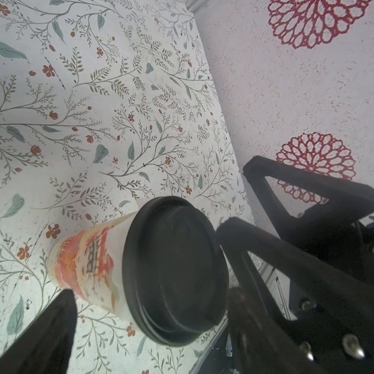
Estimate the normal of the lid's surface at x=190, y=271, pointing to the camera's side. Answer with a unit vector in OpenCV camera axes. [0.65, -0.25, -0.72]
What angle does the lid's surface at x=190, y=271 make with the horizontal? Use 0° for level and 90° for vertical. 9 degrees
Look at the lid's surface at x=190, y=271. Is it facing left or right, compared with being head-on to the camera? right
